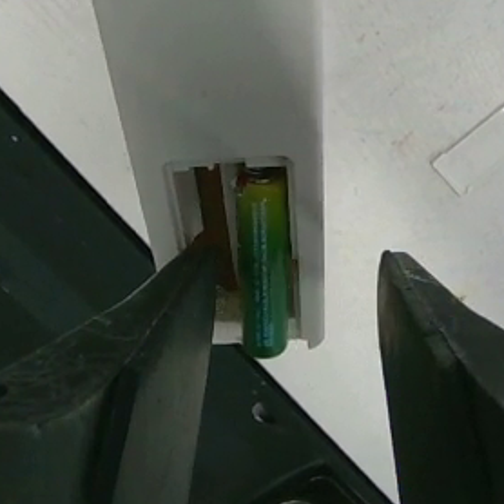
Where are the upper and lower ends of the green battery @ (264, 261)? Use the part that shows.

(263, 167) and (266, 358)

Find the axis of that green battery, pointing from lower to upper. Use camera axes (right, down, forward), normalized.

[-0.03, -0.78, -0.63]

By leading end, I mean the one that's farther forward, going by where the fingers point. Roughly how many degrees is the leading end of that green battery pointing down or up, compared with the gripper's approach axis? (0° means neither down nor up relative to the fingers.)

Up by 73 deg.

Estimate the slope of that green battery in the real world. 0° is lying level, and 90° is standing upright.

4 deg.

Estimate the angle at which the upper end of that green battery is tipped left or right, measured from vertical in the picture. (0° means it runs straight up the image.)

Left by 1 deg.

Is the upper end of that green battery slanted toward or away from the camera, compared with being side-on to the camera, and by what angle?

Toward by 40 deg.

